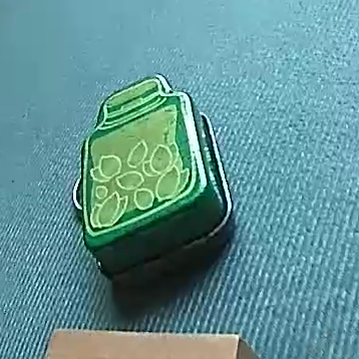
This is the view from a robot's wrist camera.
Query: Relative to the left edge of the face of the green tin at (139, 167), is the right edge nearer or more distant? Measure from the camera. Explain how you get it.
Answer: Normal (right, down, forward): [-0.45, -0.62, -0.65]
Result: Nearer.
